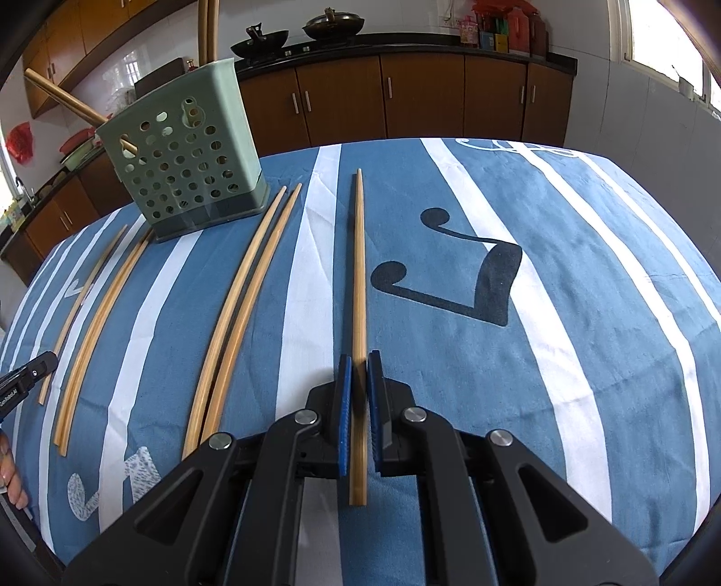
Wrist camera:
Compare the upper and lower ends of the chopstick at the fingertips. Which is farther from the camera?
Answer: upper
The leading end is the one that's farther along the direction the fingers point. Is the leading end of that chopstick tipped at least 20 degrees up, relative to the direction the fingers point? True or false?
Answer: true
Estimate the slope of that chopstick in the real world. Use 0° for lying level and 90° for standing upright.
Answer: 1 degree
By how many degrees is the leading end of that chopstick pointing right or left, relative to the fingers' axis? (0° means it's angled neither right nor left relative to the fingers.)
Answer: 0 degrees
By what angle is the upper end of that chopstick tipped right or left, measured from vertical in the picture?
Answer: 0 degrees
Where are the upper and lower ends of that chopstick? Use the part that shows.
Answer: [359, 168] and [359, 505]
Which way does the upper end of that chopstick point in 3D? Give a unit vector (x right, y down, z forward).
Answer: (0.00, -0.77, 0.63)
